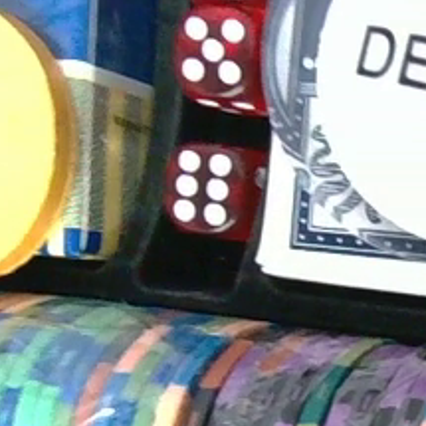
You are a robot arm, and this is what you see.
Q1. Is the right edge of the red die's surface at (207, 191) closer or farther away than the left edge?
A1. Closer

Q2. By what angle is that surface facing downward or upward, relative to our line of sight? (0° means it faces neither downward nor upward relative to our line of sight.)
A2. Up by 7°

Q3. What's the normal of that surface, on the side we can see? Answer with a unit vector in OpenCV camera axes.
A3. x=-0.53, y=-0.08, z=-0.84

